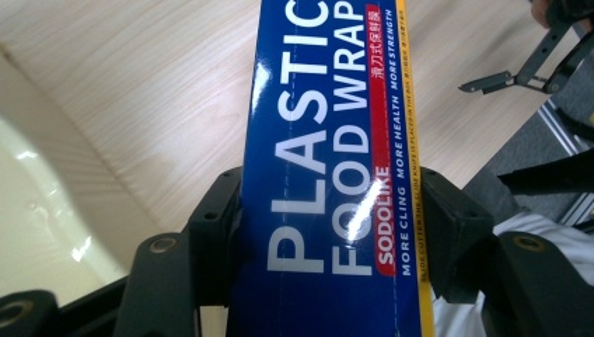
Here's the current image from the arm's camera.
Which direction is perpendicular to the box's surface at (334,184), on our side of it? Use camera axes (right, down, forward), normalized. [0.01, -0.32, -0.95]
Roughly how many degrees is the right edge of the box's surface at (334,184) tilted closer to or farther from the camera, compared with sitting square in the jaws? 1 degree farther from the camera
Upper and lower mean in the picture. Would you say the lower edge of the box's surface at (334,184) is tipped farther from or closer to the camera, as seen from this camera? Closer to the camera
